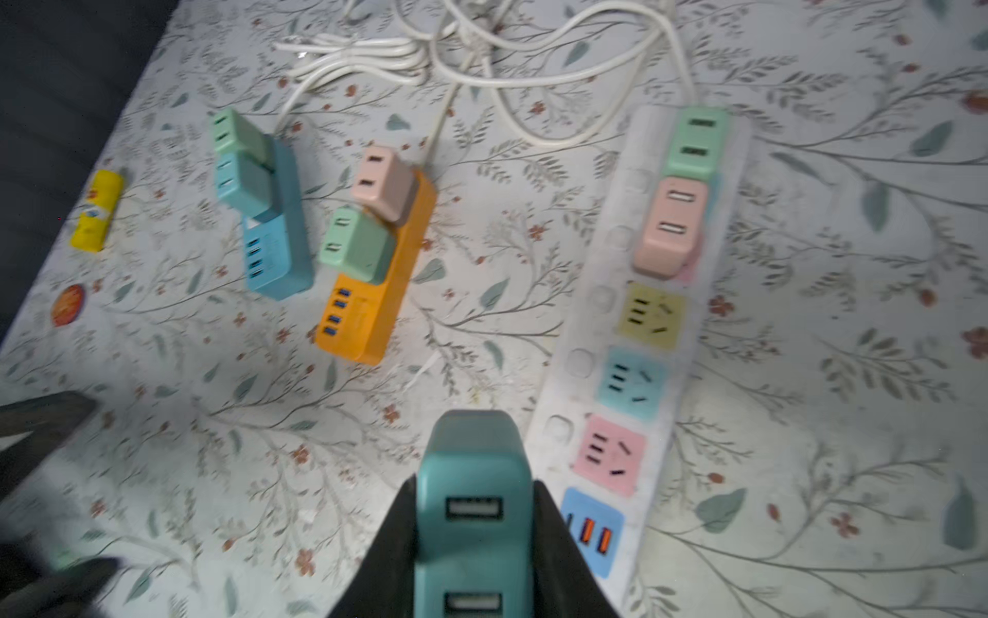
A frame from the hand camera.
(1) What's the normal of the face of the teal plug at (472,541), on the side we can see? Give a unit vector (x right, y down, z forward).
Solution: (0.03, -0.06, -1.00)
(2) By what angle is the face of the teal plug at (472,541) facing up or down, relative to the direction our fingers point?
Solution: up by 32°
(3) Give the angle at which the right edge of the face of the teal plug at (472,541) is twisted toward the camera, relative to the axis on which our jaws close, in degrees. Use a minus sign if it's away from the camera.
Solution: 2
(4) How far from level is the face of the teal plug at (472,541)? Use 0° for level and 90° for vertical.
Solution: 18°
